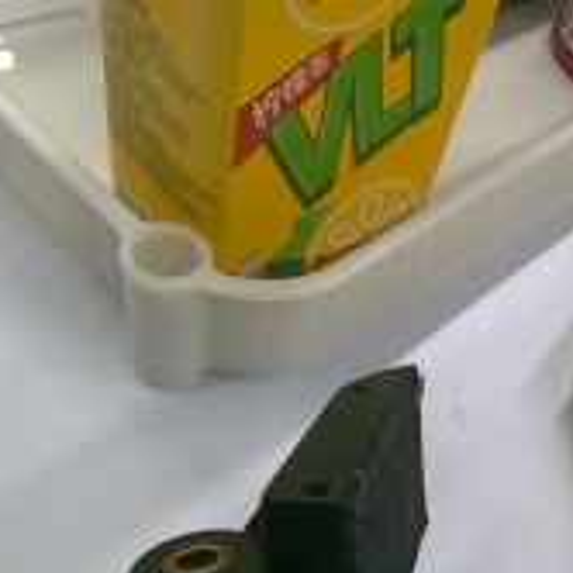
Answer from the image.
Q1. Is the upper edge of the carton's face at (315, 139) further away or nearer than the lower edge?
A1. nearer

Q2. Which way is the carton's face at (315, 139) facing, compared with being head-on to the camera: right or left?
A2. right

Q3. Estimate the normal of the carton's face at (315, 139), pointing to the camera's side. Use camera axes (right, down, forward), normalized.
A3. (0.59, 0.64, -0.48)

